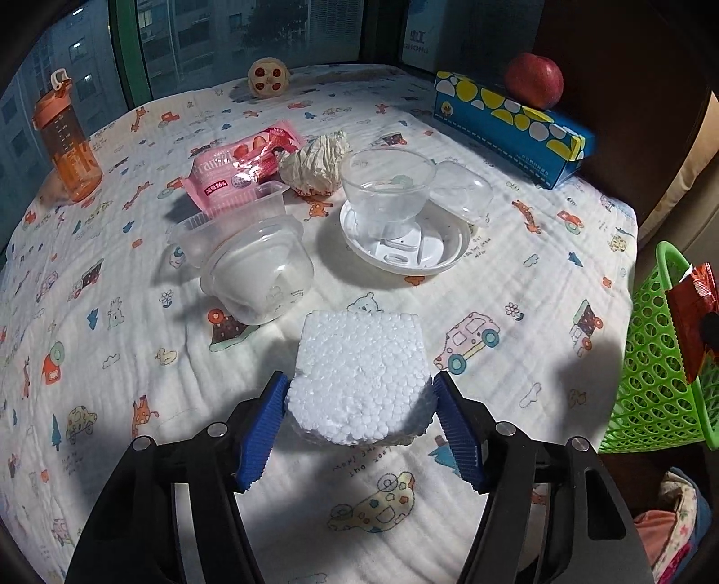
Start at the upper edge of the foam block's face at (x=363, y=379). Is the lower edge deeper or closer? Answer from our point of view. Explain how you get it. Normal (right, down, forward): x=0.04, y=-0.65, z=-0.76
Result: Closer.
